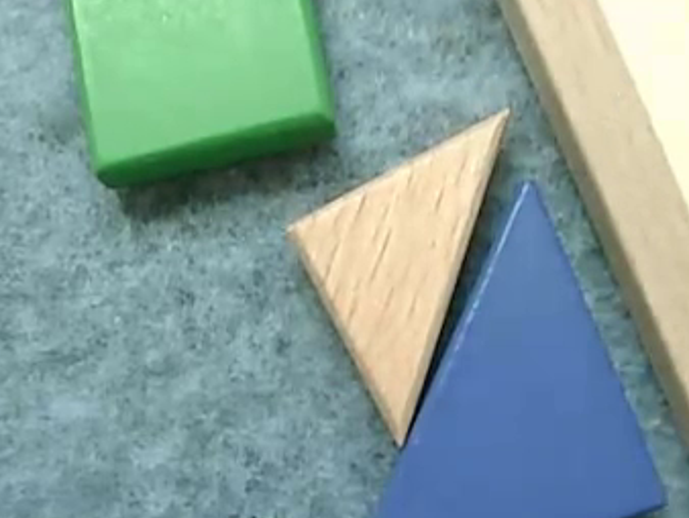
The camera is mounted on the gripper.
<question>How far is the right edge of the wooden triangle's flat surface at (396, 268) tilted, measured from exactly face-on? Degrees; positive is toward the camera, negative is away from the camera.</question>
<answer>1</answer>
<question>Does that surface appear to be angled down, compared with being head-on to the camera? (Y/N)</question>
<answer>N</answer>
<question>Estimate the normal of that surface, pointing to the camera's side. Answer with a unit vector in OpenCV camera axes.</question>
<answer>x=-0.07, y=-0.25, z=-0.97</answer>
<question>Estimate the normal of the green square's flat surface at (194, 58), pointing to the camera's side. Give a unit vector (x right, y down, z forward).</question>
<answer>x=-0.05, y=-0.23, z=-0.97</answer>
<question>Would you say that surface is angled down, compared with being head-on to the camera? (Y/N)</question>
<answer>N</answer>
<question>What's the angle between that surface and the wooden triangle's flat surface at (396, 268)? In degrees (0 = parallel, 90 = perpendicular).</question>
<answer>1°.</answer>
